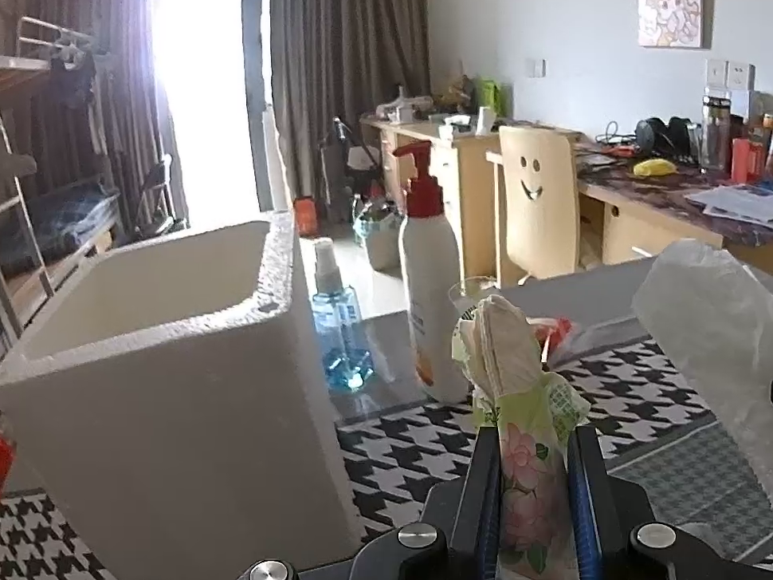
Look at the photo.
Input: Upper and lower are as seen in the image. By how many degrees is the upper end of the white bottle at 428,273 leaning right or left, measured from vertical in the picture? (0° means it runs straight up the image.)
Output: 3° left
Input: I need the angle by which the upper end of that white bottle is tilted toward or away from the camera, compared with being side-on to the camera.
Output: 14° toward
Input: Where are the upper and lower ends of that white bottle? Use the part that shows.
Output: 424,141 and 437,405
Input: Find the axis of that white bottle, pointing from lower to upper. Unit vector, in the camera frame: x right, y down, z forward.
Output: (-0.08, -0.97, -0.25)
